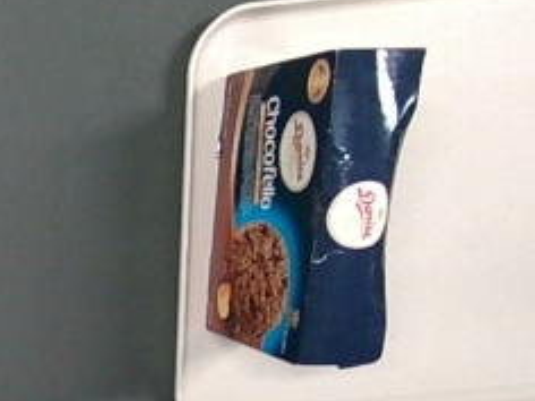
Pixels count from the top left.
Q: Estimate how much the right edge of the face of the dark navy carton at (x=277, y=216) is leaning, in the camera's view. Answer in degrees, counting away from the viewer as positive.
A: -61
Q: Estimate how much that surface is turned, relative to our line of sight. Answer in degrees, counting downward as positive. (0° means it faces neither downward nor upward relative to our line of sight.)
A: 0
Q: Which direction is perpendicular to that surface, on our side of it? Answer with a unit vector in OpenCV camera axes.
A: (-0.88, 0.00, -0.48)
